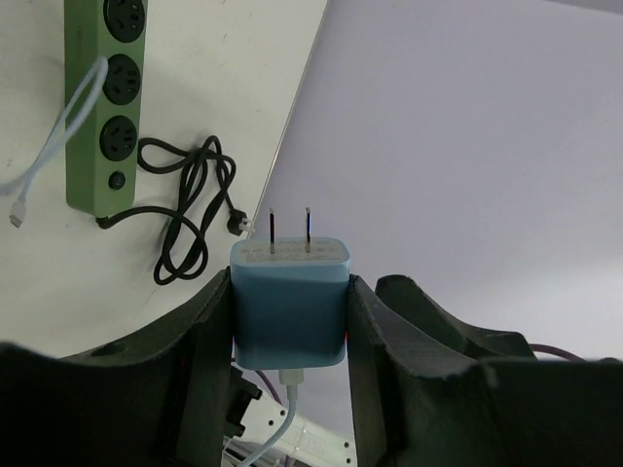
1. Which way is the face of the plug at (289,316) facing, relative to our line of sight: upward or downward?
down
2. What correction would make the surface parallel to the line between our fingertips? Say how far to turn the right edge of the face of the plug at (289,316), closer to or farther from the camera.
turn it 6 degrees closer to the camera
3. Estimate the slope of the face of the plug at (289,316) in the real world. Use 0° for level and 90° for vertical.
66 degrees
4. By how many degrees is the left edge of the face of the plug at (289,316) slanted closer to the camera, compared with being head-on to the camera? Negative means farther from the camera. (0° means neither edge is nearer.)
3
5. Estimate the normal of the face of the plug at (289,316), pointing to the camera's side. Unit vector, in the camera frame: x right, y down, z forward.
x=0.10, y=0.35, z=-0.93
